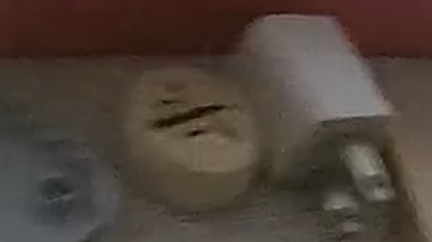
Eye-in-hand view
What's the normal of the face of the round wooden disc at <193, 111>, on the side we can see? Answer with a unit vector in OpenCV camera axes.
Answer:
(0.34, -0.65, -0.68)
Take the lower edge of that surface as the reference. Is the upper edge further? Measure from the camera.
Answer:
yes
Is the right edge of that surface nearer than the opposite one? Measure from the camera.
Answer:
no
